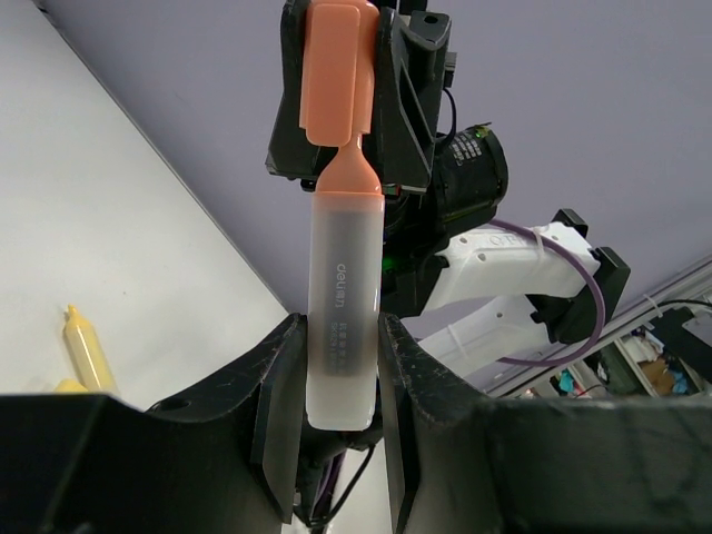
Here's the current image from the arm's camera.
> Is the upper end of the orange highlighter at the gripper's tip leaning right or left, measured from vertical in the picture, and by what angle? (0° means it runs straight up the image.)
Left by 1 degree.
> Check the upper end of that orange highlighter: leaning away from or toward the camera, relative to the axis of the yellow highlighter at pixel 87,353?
Toward the camera.
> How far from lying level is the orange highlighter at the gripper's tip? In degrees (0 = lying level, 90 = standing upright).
35 degrees.
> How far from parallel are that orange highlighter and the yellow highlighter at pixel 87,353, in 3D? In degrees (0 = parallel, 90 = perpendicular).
37 degrees.
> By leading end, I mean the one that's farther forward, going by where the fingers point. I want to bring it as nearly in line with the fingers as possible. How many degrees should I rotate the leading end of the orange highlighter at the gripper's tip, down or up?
Turn it down by 45 degrees.
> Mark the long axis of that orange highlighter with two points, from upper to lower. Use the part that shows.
338,0 and 347,430
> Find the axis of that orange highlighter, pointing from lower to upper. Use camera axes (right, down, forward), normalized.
(-0.02, -1.00, -0.10)
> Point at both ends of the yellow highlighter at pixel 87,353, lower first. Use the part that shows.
106,400 and 68,305
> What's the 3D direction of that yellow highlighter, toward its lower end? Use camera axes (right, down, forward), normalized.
(0.51, 0.82, -0.27)
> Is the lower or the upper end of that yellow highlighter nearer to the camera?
The lower end.
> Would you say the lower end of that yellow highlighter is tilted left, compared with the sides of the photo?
No.
